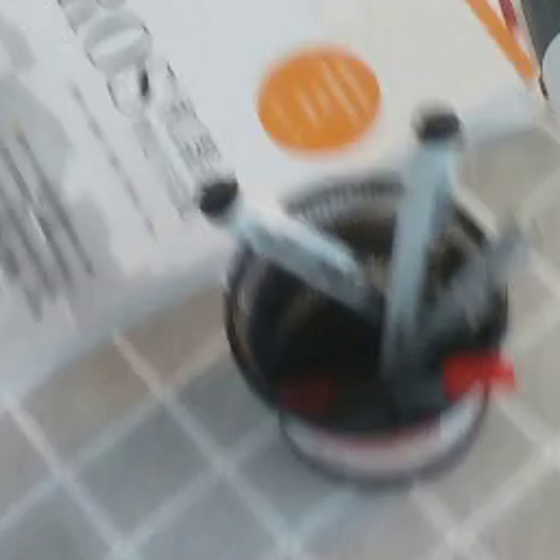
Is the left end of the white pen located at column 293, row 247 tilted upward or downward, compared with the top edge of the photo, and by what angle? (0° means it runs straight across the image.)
32° up
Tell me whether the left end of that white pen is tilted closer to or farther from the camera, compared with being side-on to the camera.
closer
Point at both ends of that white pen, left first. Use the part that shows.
column 202, row 191 and column 386, row 305
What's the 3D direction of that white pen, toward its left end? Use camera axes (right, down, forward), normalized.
[-0.64, -0.38, -0.67]
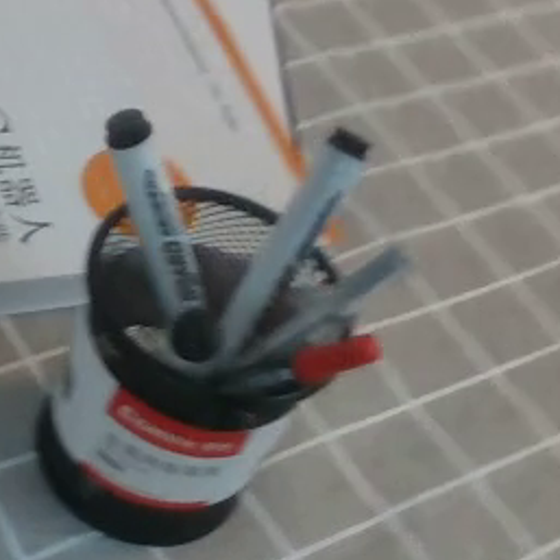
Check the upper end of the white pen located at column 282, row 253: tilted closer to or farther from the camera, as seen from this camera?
closer
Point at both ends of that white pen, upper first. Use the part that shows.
column 358, row 136 and column 209, row 364
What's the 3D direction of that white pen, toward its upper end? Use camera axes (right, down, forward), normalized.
[0.53, -0.83, -0.17]
